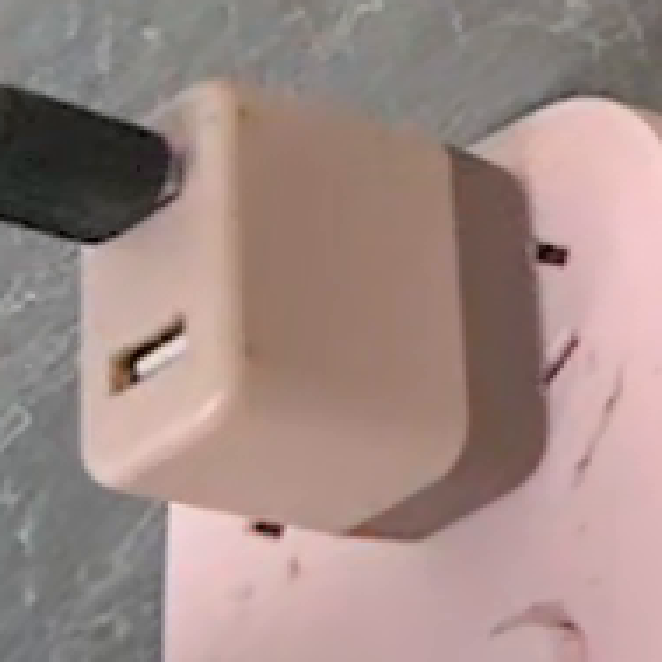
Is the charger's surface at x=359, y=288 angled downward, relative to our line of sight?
No.
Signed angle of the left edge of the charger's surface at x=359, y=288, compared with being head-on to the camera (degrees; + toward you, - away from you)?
41
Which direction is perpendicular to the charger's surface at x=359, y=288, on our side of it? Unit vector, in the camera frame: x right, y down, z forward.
[0.61, -0.34, -0.72]
